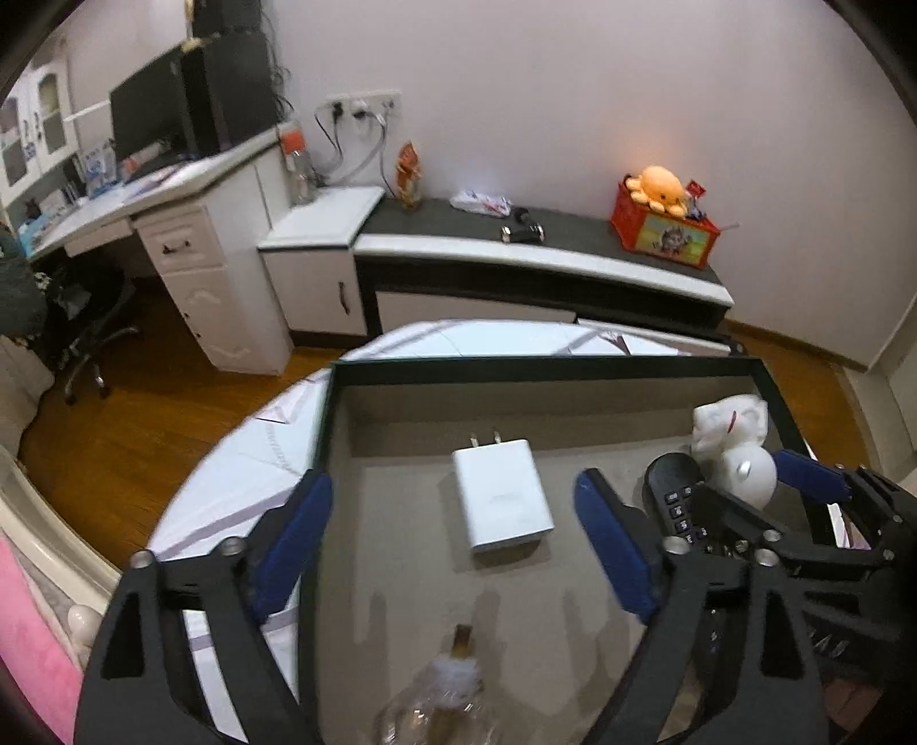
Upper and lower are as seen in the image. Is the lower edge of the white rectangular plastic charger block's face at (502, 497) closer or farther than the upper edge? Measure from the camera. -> closer
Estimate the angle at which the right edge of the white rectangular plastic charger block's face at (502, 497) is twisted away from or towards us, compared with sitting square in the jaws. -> 0 degrees
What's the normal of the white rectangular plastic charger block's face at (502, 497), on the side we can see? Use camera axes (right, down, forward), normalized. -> x=0.04, y=-0.61, z=-0.79
